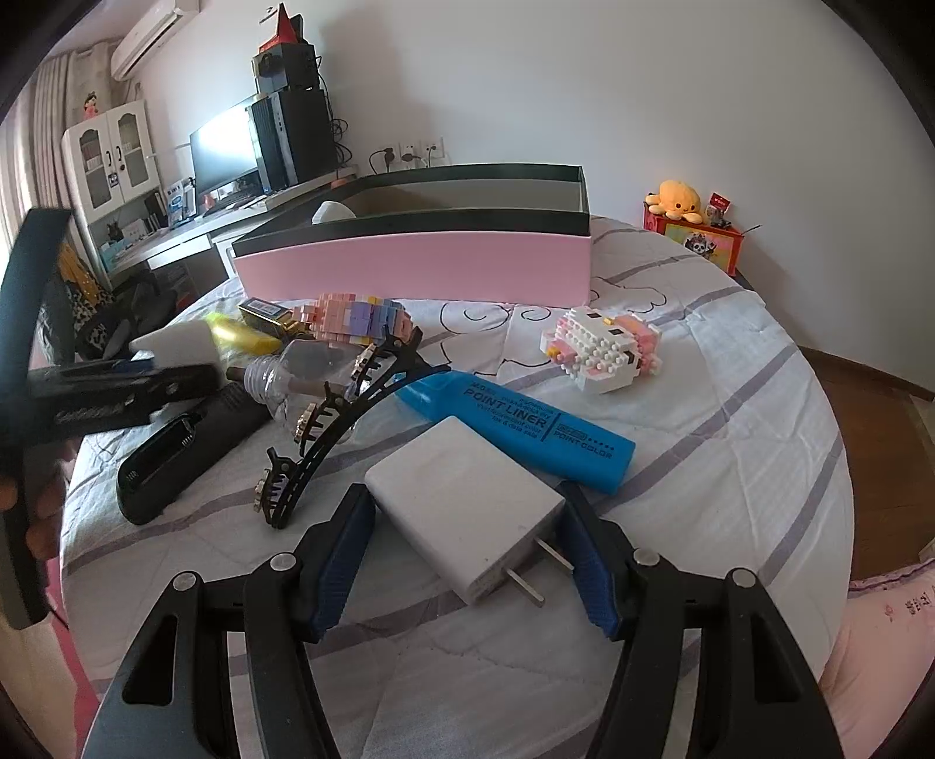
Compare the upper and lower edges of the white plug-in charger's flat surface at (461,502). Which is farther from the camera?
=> upper
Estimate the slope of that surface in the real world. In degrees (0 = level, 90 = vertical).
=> 2 degrees
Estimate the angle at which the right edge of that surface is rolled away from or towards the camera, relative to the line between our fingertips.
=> towards by 4 degrees
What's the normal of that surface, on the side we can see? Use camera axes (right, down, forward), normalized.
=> x=-0.06, y=-0.77, z=-0.63
